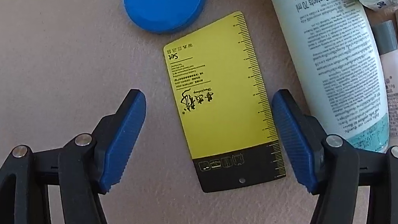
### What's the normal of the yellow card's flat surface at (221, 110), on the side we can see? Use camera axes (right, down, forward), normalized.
x=-0.22, y=0.13, z=-0.97

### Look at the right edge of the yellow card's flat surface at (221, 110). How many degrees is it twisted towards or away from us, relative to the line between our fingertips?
11 degrees towards us.

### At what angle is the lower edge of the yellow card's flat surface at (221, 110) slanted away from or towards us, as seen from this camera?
8 degrees away from us.

